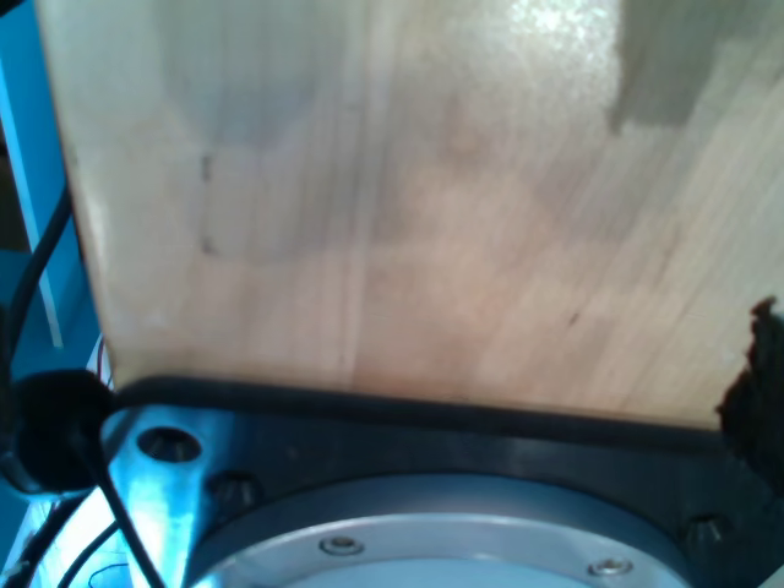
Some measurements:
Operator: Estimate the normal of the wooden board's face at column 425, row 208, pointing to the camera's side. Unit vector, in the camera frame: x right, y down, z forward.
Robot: [-0.01, 0.67, -0.74]
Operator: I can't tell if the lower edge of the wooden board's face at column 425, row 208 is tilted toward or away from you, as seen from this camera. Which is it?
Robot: away
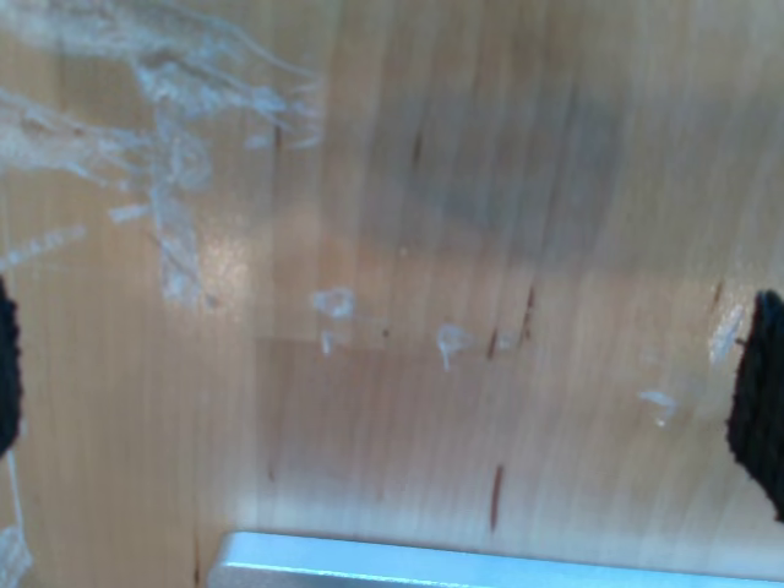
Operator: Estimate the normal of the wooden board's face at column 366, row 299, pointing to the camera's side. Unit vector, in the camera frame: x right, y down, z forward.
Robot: [-0.09, 0.48, -0.87]
